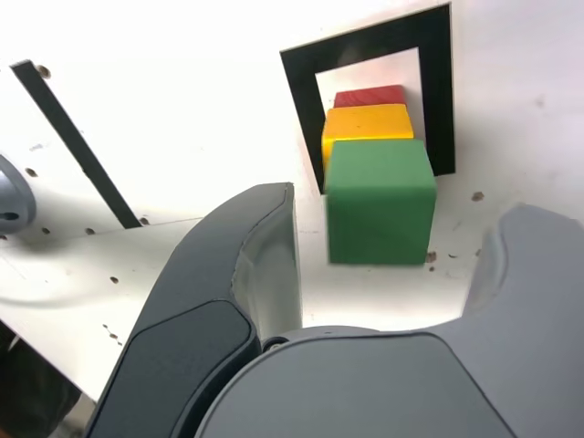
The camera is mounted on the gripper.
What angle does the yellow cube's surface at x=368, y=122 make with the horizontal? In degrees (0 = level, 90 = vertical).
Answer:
89°
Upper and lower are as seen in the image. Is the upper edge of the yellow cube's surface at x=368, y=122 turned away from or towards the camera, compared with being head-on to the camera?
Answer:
away from the camera
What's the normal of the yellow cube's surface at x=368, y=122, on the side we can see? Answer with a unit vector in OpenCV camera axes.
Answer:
[-0.13, -0.79, -0.60]
